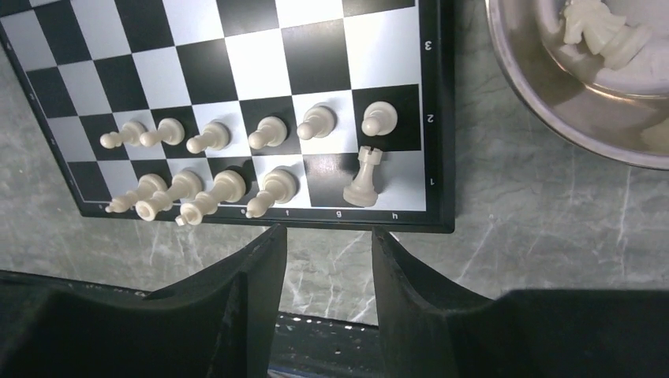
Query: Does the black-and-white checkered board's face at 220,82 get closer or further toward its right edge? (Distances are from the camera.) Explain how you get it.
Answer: Normal (right, down, forward): [-0.31, 0.40, -0.86]
Result: closer
